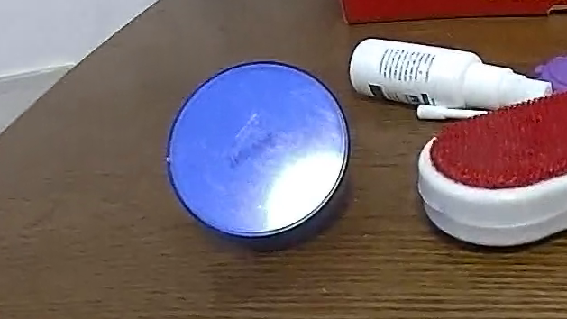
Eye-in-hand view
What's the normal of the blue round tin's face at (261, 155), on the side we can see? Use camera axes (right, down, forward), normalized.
[-0.09, -0.35, -0.93]
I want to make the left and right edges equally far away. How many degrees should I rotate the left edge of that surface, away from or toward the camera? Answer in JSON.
{"turn": "toward", "degrees": 7}
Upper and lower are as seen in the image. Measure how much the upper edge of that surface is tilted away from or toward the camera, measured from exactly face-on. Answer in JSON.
{"direction": "away", "degrees": 21}
